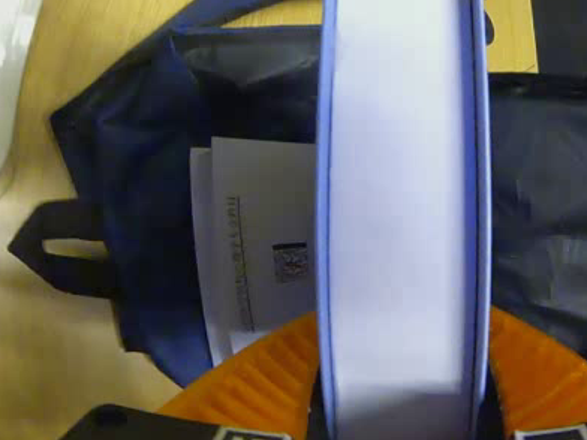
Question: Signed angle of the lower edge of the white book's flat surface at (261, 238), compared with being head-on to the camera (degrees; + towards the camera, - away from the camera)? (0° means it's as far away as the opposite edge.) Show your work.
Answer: Normal (right, down, forward): (0.49, 0.04, -0.87)
Result: -5

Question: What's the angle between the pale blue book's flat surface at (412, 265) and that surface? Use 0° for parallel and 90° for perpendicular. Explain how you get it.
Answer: Normal (right, down, forward): (-0.18, 0.04, -0.98)
Other normal: (0.49, 0.04, -0.87)
Result: 39°.

